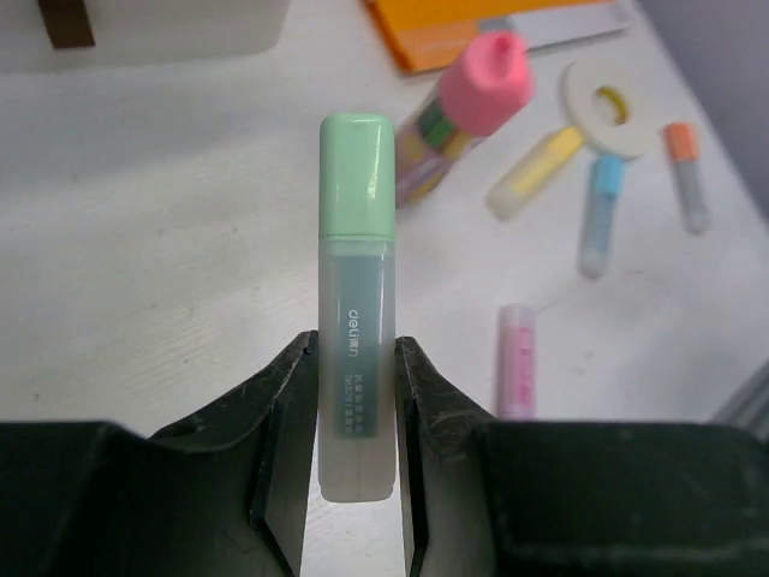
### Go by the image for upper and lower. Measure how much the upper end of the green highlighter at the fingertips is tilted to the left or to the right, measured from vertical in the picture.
To the right by 1°.

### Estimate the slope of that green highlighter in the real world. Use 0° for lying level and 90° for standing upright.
14°.

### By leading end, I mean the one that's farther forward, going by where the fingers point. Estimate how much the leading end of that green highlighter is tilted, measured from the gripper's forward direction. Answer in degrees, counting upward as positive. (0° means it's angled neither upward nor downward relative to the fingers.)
39

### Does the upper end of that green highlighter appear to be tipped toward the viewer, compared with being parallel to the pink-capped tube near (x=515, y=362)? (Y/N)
Y

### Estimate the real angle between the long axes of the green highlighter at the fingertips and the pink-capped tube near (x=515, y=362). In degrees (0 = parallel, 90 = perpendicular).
26°.

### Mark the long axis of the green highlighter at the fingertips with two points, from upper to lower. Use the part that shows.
(x=357, y=114) and (x=354, y=501)

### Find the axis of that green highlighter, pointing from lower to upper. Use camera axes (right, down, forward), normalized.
x=0.01, y=-1.00, z=0.02

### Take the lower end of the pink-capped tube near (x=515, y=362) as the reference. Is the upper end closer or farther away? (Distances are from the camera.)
Farther away.

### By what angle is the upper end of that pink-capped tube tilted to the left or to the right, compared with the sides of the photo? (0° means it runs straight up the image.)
0°.

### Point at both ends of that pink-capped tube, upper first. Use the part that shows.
(x=515, y=304) and (x=516, y=421)

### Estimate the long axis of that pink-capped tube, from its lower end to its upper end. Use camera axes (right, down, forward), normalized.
x=0.11, y=-0.89, z=0.45

